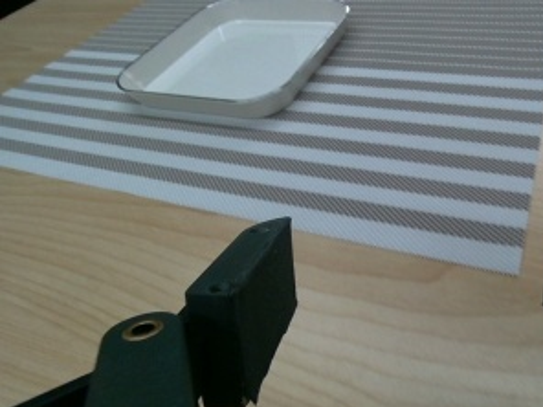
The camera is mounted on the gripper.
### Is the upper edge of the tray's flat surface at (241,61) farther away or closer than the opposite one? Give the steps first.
Normal (right, down, forward): x=-0.35, y=-0.64, z=-0.68
Result: farther away

